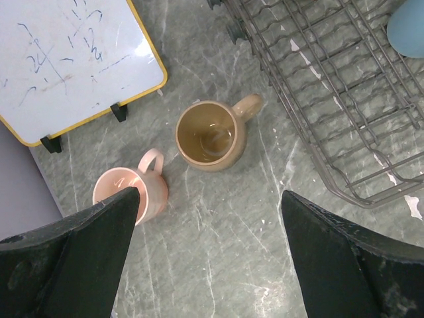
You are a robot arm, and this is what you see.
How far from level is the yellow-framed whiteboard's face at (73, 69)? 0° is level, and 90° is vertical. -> 34°
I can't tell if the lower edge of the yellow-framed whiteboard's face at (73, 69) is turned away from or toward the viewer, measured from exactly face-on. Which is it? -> away
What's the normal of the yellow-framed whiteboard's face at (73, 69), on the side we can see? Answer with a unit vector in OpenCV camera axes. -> (0.04, 0.49, -0.87)
